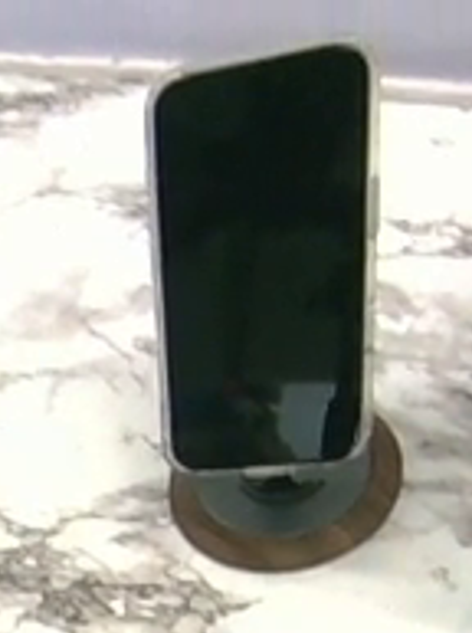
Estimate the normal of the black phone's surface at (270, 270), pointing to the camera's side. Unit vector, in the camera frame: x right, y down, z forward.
x=-0.09, y=0.24, z=-0.97
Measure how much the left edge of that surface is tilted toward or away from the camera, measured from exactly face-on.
4° away.
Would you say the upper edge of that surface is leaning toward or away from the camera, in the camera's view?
Toward.
